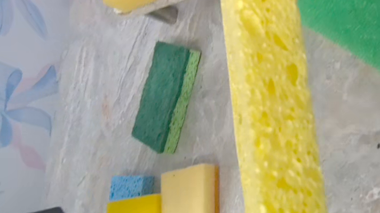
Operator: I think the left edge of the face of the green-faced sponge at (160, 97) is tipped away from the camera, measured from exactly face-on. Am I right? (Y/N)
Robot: Y
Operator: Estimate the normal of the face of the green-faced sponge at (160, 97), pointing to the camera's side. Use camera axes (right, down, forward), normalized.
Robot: x=-0.79, y=-0.16, z=-0.59
